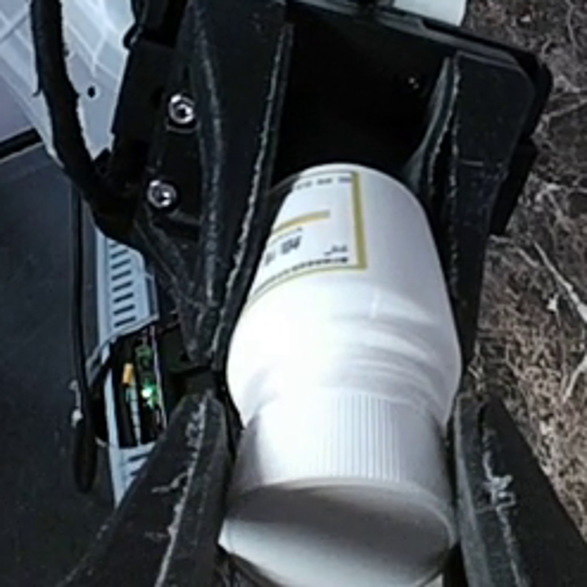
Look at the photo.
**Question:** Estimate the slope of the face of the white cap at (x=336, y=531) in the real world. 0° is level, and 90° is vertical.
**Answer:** 59°.

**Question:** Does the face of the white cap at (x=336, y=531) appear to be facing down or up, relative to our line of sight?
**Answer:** Down.

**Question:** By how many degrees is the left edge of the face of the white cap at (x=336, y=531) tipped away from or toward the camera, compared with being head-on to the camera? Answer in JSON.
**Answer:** {"direction": "away", "degrees": 3}

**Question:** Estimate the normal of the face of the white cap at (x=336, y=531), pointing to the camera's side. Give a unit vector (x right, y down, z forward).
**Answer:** (-0.09, 0.48, -0.87)

